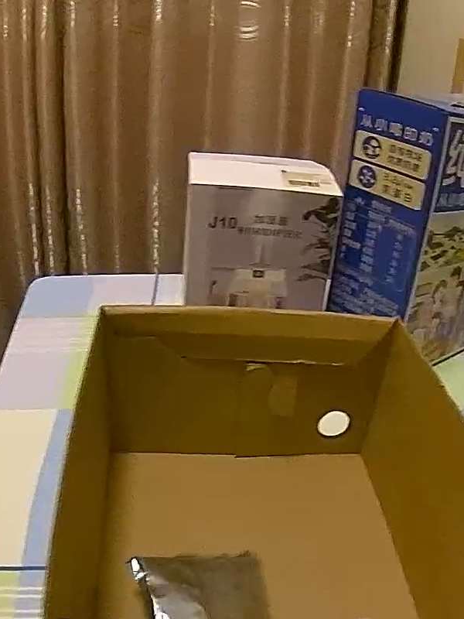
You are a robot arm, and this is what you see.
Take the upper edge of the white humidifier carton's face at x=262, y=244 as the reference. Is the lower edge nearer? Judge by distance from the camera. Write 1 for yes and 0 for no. 0
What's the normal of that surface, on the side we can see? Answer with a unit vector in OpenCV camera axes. (0.07, 0.46, -0.89)
